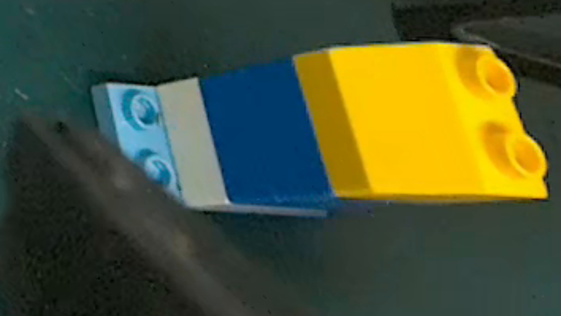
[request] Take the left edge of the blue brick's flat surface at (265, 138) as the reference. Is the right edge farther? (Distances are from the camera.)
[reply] Nope
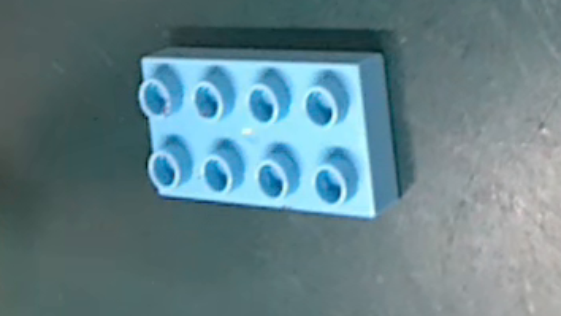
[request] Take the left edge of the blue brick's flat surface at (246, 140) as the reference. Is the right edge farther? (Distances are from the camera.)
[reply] Nope
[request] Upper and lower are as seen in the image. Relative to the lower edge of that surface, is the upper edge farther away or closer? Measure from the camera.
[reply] Closer
